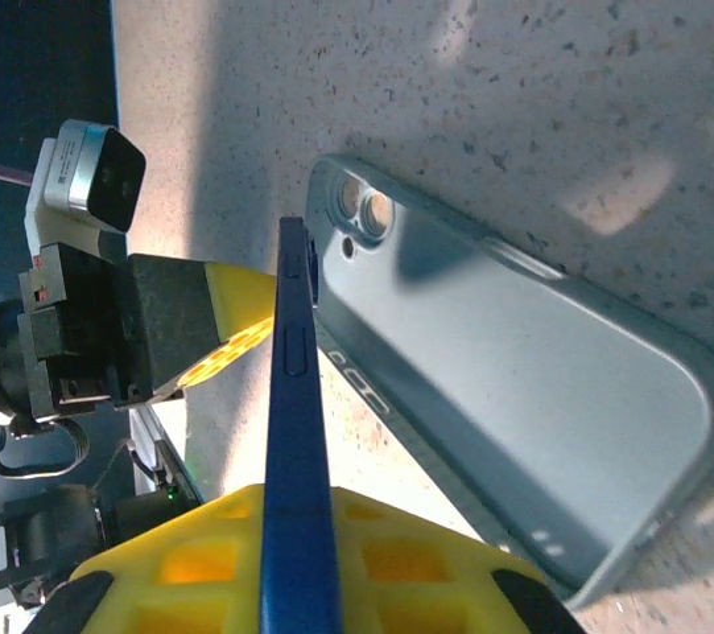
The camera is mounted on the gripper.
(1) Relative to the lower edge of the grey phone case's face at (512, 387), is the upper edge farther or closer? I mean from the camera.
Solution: closer
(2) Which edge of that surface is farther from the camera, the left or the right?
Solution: left
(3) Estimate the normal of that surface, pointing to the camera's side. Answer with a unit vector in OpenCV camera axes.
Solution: (-0.82, 0.11, -0.56)
